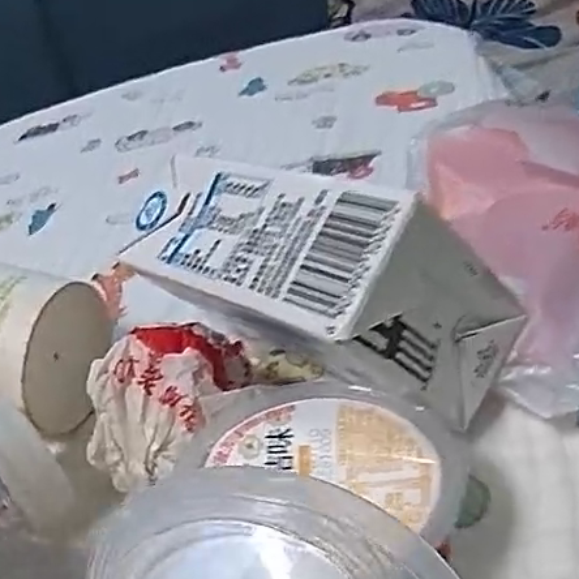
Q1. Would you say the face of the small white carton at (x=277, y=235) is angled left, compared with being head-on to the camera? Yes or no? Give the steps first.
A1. Normal (right, down, forward): (-0.62, -0.47, -0.63)
Result: Yes

